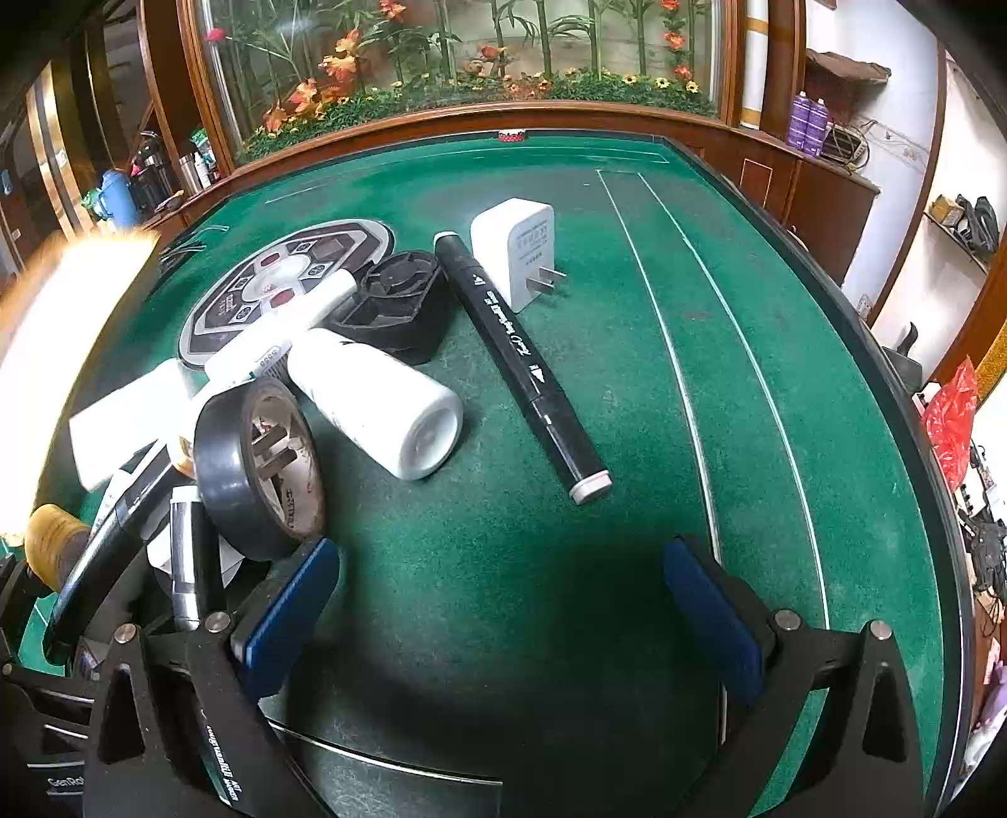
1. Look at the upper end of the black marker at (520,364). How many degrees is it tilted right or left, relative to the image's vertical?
Left by 31 deg
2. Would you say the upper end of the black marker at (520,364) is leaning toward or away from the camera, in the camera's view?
Away
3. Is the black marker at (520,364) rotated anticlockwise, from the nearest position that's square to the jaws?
Yes
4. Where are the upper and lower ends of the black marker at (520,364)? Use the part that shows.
(440,234) and (596,498)
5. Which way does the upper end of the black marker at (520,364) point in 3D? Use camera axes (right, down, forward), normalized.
[-0.41, -0.79, 0.45]
